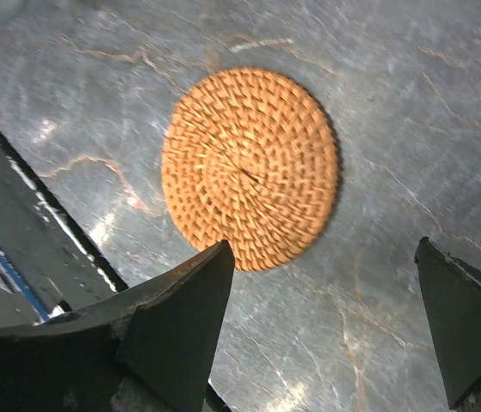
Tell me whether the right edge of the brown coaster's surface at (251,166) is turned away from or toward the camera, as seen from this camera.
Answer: Toward the camera.
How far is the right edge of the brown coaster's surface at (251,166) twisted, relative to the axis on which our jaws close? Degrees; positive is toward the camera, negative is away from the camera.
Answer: 17
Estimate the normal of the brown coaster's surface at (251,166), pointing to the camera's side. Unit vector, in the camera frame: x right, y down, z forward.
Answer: x=-0.51, y=0.09, z=-0.86
